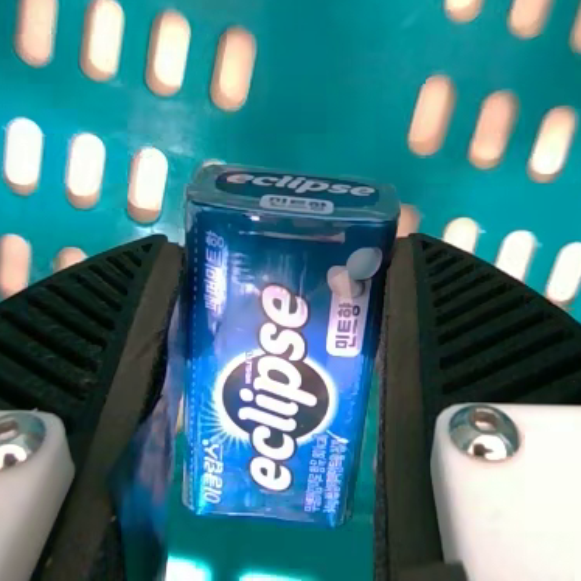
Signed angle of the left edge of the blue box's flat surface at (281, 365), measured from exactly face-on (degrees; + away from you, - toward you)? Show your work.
Normal (right, down, forward): x=-0.08, y=0.43, z=-0.90
Result: 6
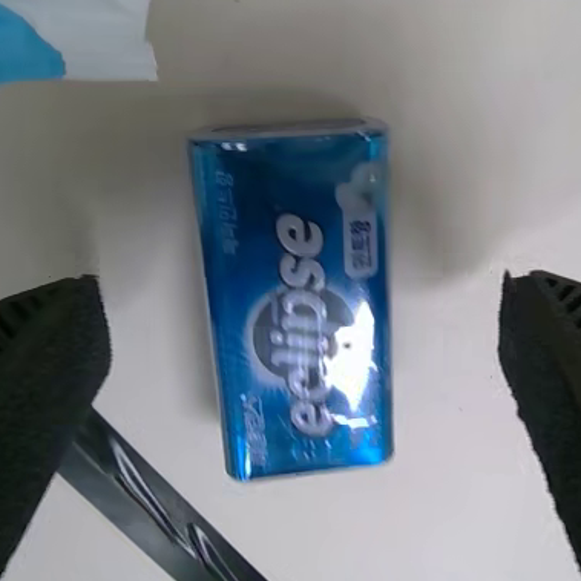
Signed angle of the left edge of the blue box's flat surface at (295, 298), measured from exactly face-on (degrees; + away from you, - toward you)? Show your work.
Normal (right, down, forward): x=0.04, y=0.34, z=-0.94
Result: -3
